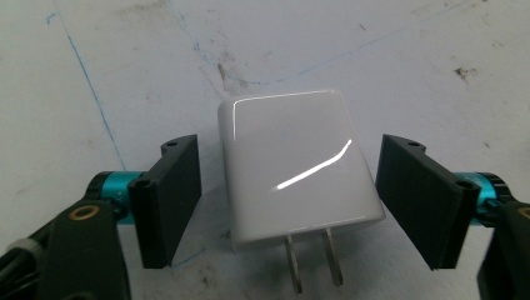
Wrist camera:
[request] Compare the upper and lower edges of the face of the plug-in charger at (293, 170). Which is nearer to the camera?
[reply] the lower edge
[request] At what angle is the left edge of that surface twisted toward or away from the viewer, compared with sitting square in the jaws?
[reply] 1° toward the viewer
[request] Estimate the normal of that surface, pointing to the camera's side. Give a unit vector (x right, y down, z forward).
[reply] x=0.01, y=-0.43, z=-0.90
